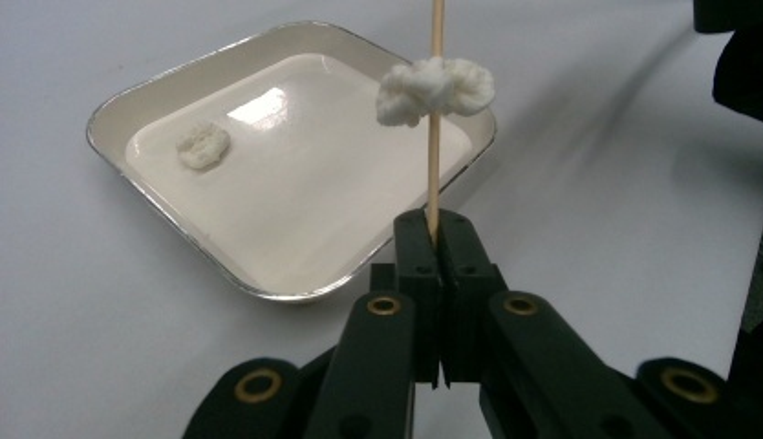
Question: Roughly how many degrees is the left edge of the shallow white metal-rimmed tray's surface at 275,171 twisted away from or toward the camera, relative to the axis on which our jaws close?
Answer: 5 degrees toward

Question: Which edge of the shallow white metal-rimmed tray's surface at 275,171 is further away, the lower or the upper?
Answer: upper

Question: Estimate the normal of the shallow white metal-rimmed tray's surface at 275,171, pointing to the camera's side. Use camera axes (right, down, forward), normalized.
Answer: (0.07, -0.61, -0.79)

